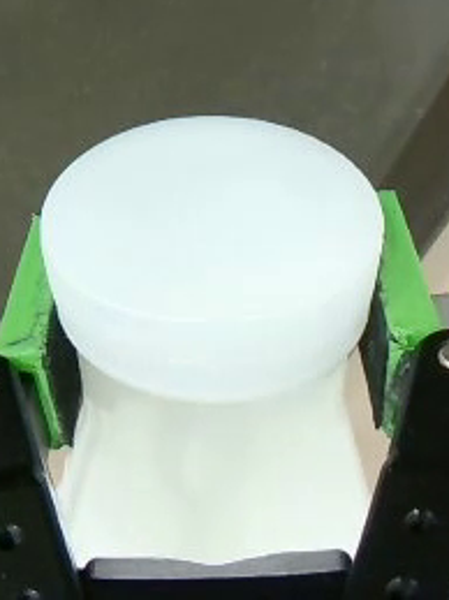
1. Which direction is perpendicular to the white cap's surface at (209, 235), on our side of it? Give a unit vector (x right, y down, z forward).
[0.02, -0.69, -0.72]
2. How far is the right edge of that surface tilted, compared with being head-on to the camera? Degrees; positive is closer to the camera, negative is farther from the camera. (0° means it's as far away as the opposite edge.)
-1
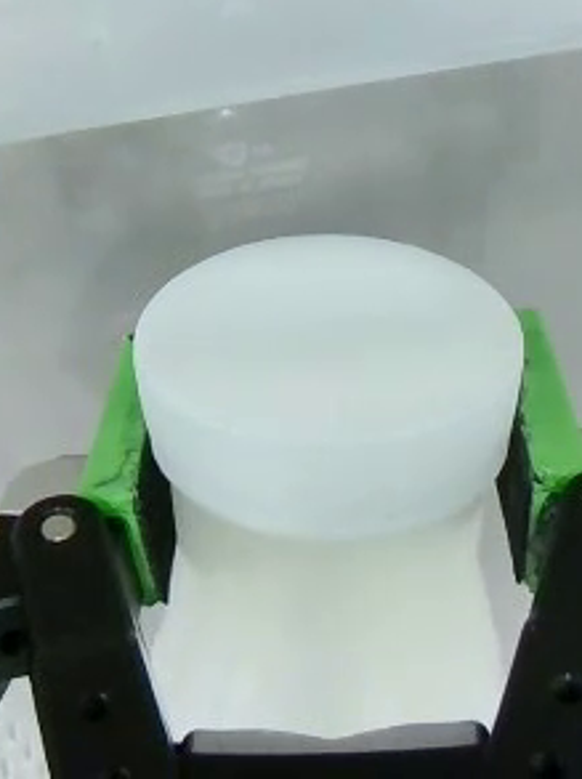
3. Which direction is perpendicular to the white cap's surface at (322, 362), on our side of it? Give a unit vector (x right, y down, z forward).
[-0.04, -0.61, -0.79]
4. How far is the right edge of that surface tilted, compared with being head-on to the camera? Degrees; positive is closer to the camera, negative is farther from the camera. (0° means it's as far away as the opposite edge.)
1
